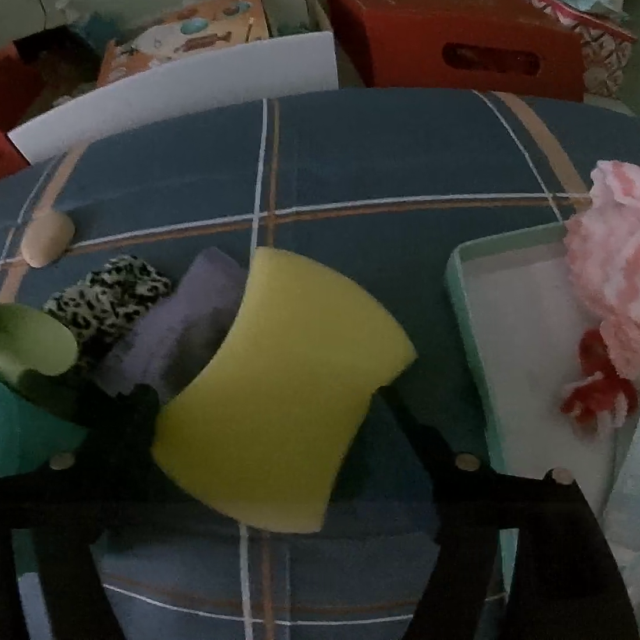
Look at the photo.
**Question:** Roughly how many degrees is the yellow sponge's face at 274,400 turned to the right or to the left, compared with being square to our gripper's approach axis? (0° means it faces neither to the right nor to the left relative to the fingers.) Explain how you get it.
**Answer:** Normal (right, down, forward): x=0.27, y=-0.19, z=-0.94
Fingers: x=-0.16, y=-0.32, z=0.93
Result: 7 degrees right

